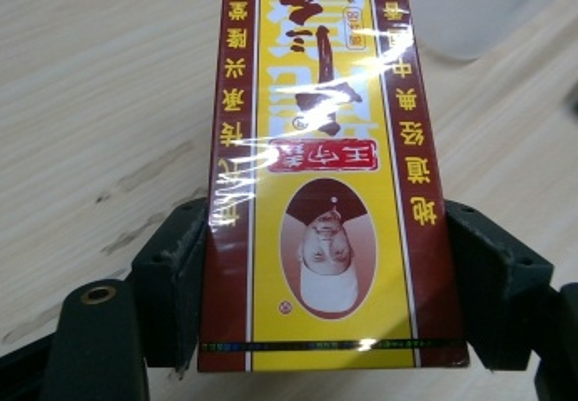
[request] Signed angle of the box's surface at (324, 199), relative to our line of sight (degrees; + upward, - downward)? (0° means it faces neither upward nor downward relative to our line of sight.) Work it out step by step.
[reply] Normal (right, down, forward): (0.01, -0.34, -0.94)
Result: 20
